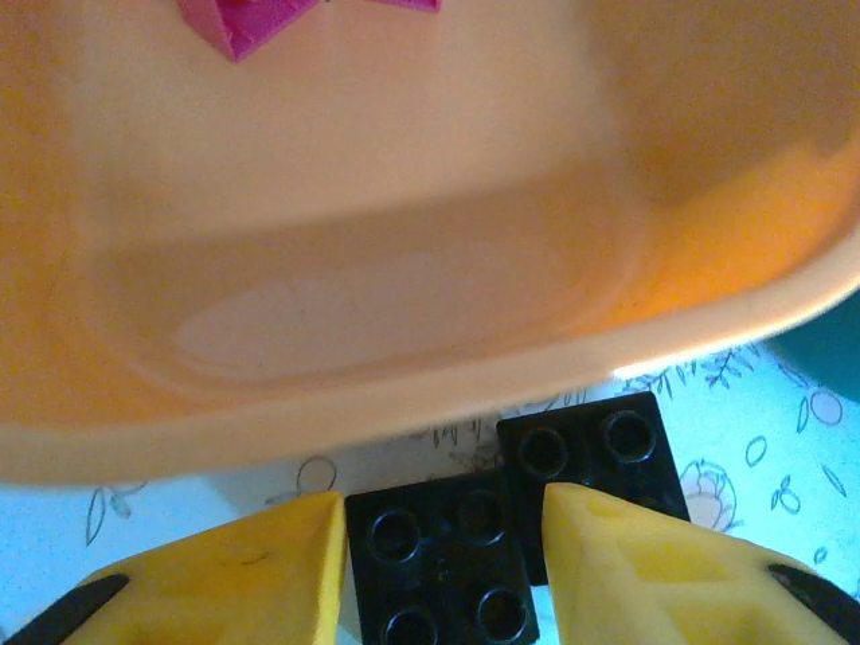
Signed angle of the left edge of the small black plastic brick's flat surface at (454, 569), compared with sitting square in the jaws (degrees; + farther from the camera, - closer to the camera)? -8
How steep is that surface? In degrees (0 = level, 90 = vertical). 1°
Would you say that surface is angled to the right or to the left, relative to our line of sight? right
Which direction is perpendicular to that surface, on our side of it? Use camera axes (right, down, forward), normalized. (0.11, -0.29, -0.95)
